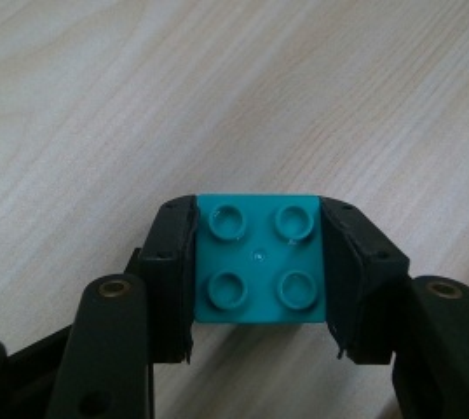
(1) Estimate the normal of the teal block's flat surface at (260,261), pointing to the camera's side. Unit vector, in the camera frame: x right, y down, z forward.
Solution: (0.04, -0.26, -0.97)
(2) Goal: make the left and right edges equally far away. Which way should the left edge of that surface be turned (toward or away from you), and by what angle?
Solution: Turn it away from me by 6 degrees
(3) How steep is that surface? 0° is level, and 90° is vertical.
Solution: 2 degrees
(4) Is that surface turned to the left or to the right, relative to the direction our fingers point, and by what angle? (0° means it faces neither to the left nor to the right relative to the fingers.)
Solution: 0 degrees
